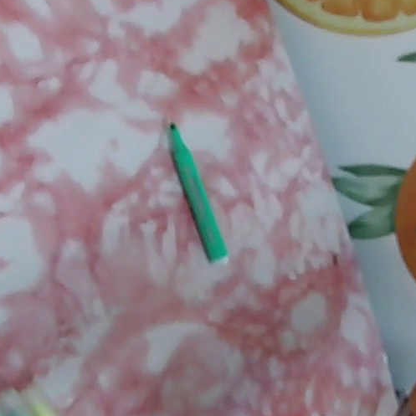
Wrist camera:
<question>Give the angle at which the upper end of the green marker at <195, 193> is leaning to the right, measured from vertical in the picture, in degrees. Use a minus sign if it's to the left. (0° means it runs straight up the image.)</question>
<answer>-21</answer>
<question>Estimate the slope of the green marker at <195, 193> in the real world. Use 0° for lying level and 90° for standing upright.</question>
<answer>1 degree</answer>
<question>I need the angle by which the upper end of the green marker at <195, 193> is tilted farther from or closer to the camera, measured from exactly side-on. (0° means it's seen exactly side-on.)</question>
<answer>1 degree closer</answer>
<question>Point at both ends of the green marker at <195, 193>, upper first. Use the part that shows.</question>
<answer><169, 123> and <221, 262></answer>
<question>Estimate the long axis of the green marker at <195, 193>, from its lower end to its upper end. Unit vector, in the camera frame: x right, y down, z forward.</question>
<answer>x=-0.36, y=-0.93, z=-0.05</answer>
